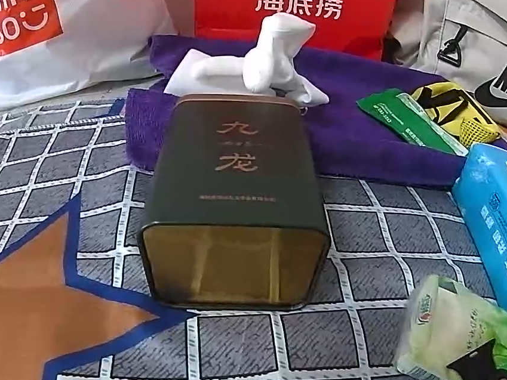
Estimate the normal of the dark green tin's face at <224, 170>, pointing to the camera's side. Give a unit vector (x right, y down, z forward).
x=0.07, y=-0.76, z=-0.65
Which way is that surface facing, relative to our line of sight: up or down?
up
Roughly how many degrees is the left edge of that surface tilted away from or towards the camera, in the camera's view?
towards the camera by 1°
